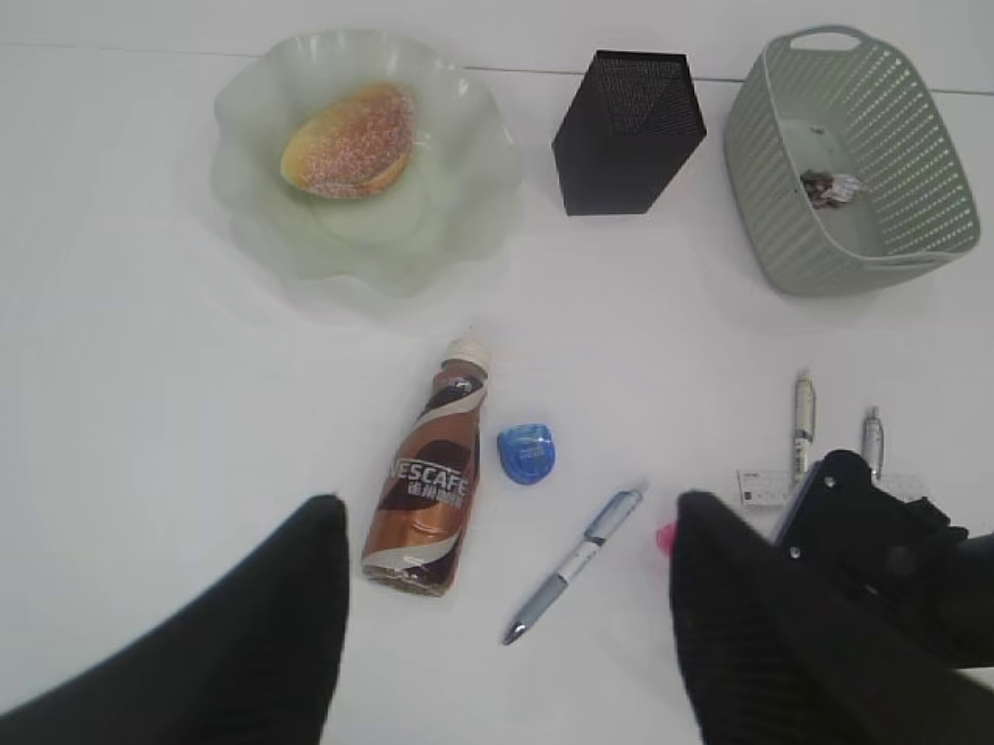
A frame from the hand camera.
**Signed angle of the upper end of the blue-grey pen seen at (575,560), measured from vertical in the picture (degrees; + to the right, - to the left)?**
40

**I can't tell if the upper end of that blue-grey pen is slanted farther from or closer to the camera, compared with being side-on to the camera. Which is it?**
farther

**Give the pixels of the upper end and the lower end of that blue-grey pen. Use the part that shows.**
(643,480) and (505,644)

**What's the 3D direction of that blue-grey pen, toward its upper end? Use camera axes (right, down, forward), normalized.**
x=0.66, y=-0.64, z=0.38

